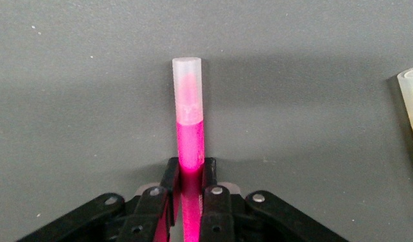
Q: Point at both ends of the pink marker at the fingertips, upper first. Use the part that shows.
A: (187, 57) and (193, 241)
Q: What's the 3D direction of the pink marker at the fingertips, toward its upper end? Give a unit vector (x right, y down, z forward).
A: x=-0.02, y=-0.96, z=-0.26
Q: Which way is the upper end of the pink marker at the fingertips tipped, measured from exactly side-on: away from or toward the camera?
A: Toward
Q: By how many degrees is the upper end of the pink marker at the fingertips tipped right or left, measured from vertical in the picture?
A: Left by 2°
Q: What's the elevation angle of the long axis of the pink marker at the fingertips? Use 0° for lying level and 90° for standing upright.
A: 7°
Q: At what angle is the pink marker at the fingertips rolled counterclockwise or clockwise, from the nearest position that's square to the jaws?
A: 0°
